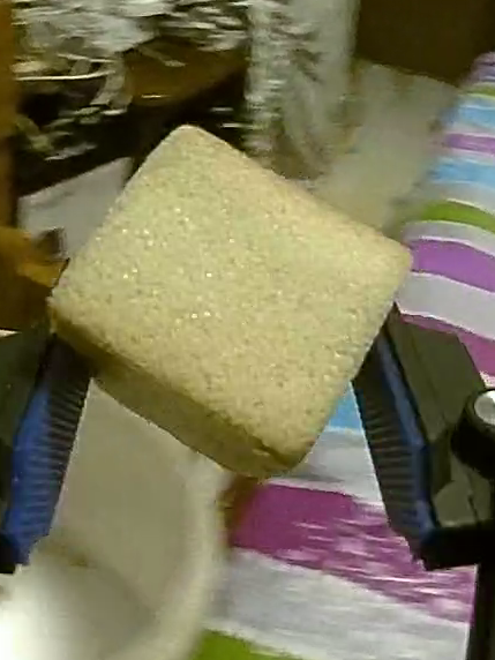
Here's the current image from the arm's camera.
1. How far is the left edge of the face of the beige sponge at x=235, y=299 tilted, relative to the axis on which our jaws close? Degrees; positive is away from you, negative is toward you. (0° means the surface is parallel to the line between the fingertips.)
-3
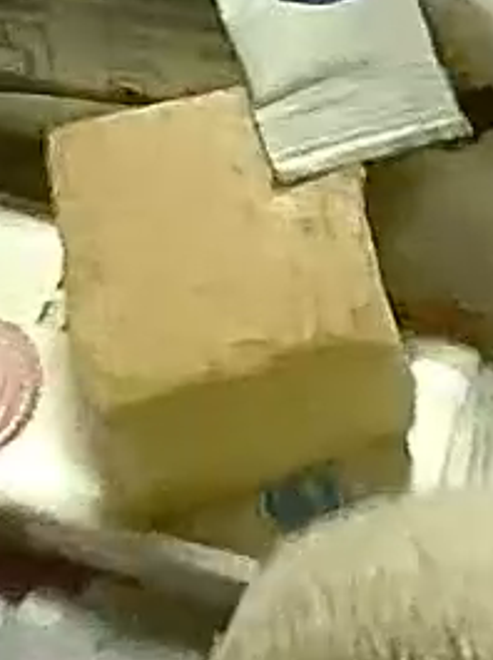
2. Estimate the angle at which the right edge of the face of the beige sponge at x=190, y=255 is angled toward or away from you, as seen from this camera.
toward by 4°
